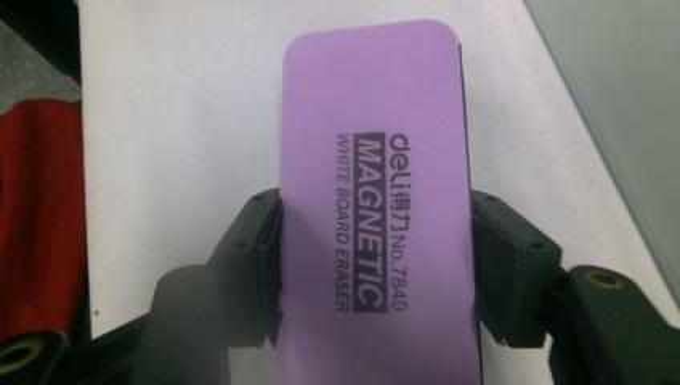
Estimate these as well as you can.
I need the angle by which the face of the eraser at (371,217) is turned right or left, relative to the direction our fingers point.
13 degrees left.
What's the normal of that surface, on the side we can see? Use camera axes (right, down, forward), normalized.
(-0.19, -0.15, -0.97)
